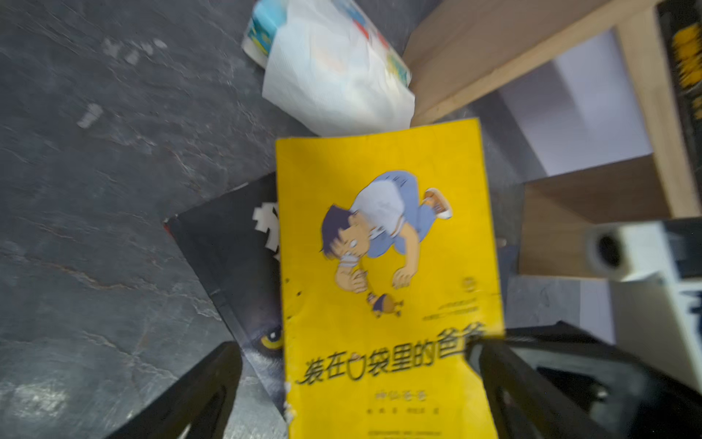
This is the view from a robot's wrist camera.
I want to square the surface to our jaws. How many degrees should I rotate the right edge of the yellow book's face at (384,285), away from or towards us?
turn it away from us by 6°
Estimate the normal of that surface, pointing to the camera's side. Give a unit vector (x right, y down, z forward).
(-0.10, -0.08, -0.99)
